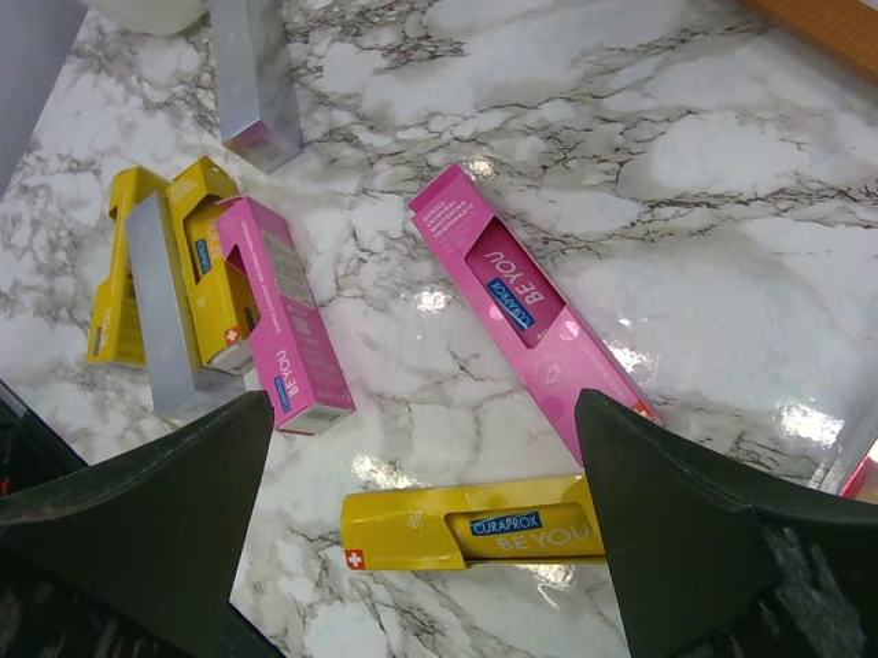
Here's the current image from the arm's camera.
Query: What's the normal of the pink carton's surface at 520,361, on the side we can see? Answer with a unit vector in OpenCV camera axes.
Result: (-0.47, -0.22, -0.85)
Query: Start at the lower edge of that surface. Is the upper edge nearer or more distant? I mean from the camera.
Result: more distant
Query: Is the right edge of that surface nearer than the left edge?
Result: yep
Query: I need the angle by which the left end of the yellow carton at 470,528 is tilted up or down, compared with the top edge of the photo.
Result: 5 deg down
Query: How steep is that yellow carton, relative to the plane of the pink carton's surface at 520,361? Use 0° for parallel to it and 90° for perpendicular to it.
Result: 9 deg
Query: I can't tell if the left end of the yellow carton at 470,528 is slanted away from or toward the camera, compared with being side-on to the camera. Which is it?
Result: away
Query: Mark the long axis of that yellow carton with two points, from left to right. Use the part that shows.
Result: 342,539 and 598,517
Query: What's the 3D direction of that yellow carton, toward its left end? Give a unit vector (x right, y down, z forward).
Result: (-0.94, 0.19, 0.29)
